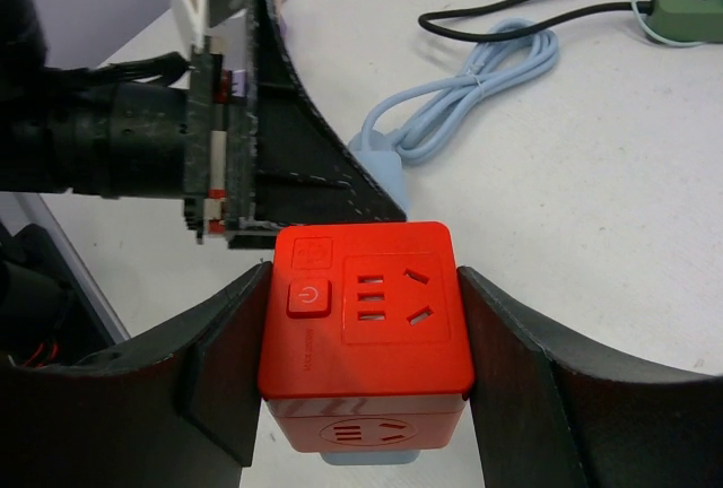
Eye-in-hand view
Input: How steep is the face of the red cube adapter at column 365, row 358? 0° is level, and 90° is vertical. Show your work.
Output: Normal (right, down, forward): x=-0.03, y=-0.51, z=-0.86
Up: x=-0.23, y=-0.38, z=-0.90
Result: 14 degrees.
